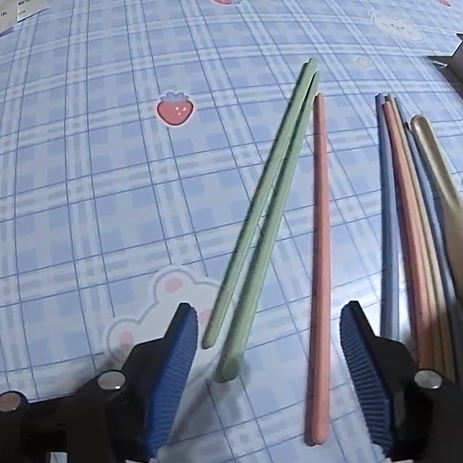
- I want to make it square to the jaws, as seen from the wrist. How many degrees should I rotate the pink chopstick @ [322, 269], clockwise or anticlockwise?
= turn it 4 deg anticlockwise
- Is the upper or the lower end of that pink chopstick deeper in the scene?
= upper
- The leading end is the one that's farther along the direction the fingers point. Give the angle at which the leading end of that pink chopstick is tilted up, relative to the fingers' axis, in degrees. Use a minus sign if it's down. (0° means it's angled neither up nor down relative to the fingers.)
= 49
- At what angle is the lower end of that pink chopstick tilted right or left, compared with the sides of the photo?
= 0 deg
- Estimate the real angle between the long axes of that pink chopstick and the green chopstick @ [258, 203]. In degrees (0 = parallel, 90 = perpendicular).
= 14 deg
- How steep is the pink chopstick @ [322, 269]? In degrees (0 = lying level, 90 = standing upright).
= 1 deg
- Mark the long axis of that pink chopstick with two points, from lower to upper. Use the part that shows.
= [316, 444] and [318, 93]
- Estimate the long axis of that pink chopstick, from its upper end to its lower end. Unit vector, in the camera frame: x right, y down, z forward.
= [-0.10, 0.91, -0.41]
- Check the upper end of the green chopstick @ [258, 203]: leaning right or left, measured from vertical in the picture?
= right
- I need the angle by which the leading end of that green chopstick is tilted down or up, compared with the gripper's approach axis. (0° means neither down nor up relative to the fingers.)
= 47 deg up
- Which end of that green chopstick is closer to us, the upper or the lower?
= lower
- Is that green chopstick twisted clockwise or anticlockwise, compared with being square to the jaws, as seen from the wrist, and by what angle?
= 22 deg clockwise
